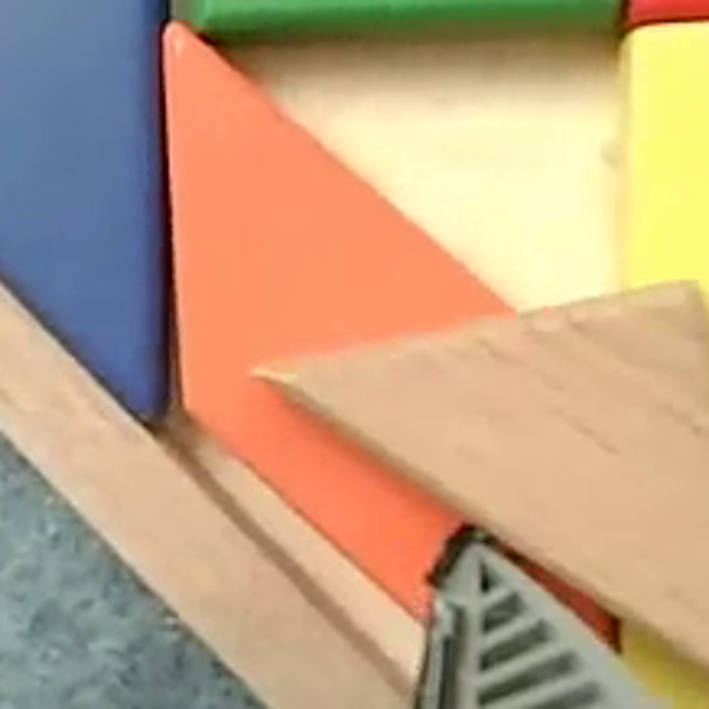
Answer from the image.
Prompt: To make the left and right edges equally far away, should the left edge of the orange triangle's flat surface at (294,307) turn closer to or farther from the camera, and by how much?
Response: Turn it 3 deg closer to the camera.

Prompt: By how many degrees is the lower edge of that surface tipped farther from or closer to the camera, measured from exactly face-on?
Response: 0 deg.

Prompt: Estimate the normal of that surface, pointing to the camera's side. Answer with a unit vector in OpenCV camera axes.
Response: [-0.01, 0.02, -1.00]

